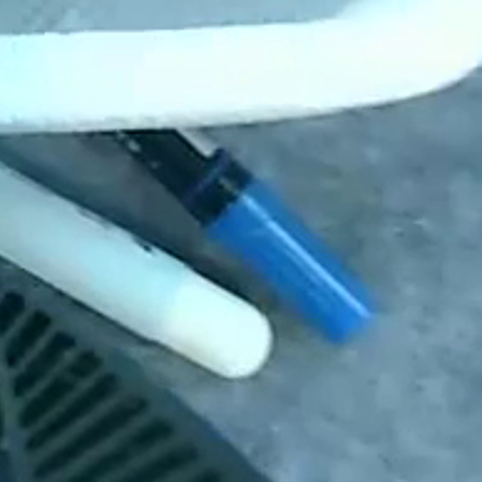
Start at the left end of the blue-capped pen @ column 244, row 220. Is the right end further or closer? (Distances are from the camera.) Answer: Further.
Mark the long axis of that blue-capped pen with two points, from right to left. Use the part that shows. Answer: column 365, row 328 and column 131, row 119
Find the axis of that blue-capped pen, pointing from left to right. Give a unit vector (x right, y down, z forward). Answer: [0.71, 0.64, 0.31]
